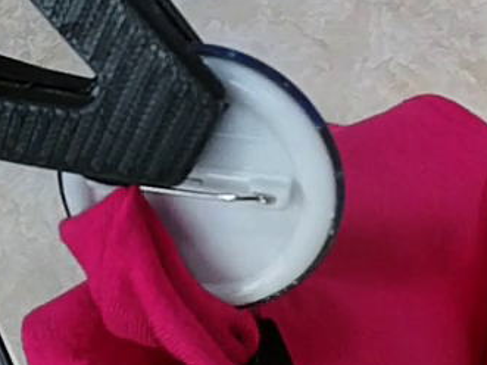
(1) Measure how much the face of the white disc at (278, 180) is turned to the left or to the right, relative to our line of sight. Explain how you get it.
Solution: Normal (right, down, forward): [-0.16, 0.50, -0.85]
Result: left by 6 deg
